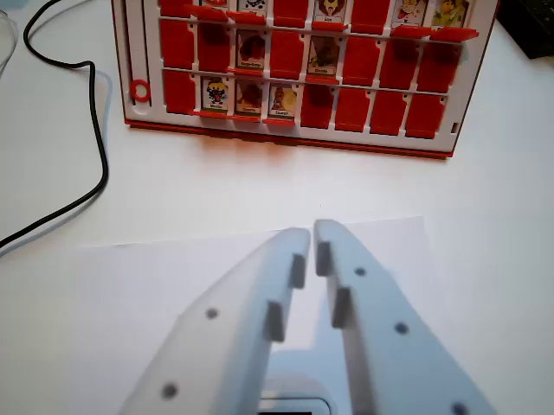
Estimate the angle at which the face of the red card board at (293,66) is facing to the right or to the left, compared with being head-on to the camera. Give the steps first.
Normal (right, down, forward): x=-0.11, y=0.48, z=-0.87
Result: left by 3 deg
